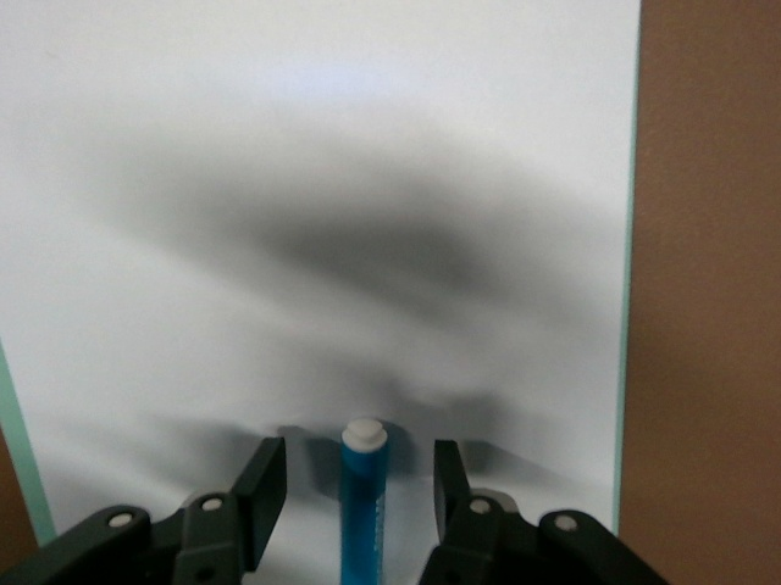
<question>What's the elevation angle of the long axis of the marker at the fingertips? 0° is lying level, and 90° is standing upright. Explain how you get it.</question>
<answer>Ends: upper 366,418; lower 358,584
Axis, lower to upper (right, down, forward): (0.06, -0.97, -0.24)
Up: (-0.02, 0.24, -0.97)
Result: 0 deg</answer>
